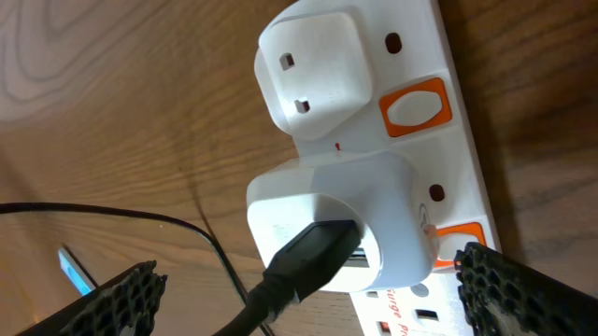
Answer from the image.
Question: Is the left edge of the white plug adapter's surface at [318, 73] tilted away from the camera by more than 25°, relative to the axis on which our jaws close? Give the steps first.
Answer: Normal (right, down, forward): (-0.57, 0.33, -0.75)
Line between the fingertips: (1.00, 0.01, 0.00)
Result: Yes

